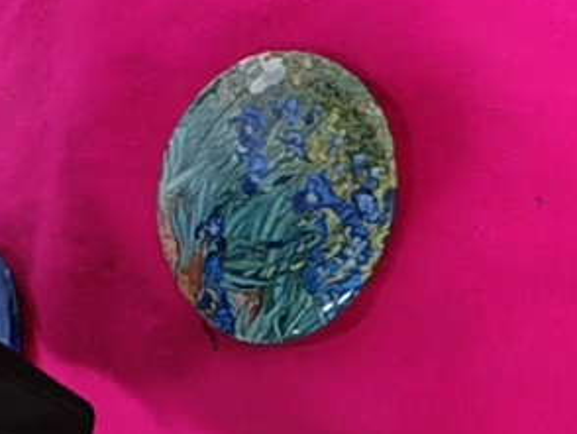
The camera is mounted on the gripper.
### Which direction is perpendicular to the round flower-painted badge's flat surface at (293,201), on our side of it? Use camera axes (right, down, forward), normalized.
x=-0.48, y=-0.09, z=-0.87

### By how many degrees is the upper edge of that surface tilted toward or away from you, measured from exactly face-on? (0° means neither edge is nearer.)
away by 7 degrees

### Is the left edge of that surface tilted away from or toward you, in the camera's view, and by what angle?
away by 28 degrees

